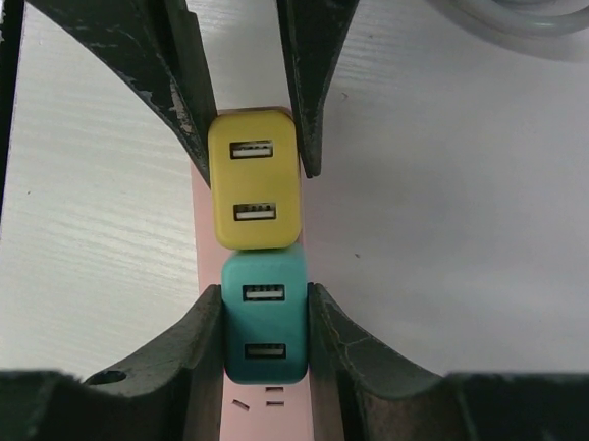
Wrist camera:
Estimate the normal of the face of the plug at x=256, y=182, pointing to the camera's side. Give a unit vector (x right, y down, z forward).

[0.00, 0.09, -1.00]

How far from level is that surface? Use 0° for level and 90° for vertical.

3°

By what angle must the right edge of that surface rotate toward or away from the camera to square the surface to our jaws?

turn it 3° away from the camera

